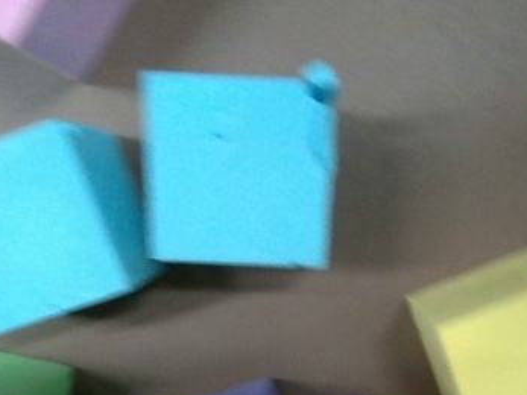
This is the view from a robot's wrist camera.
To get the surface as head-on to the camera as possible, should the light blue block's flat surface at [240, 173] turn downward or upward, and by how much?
Turn it downward by 3°
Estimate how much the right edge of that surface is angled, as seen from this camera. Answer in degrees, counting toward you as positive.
7
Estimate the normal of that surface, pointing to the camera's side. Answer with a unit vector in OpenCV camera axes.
[-0.08, -0.01, -1.00]
